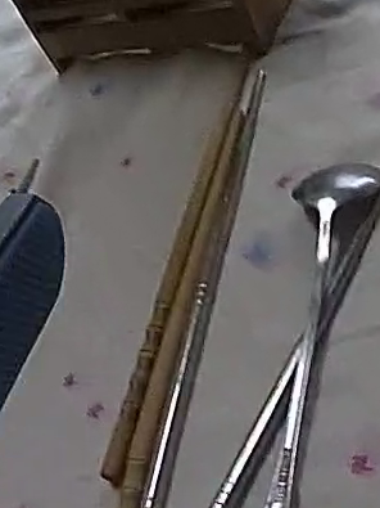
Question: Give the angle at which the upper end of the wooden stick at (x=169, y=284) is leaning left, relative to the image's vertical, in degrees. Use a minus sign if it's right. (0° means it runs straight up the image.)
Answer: -18

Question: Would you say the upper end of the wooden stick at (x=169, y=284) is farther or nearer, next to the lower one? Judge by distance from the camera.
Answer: farther

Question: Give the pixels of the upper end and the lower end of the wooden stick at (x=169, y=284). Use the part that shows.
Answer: (x=235, y=83) and (x=107, y=484)

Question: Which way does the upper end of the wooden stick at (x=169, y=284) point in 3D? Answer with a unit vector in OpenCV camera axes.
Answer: (0.26, -0.80, 0.55)

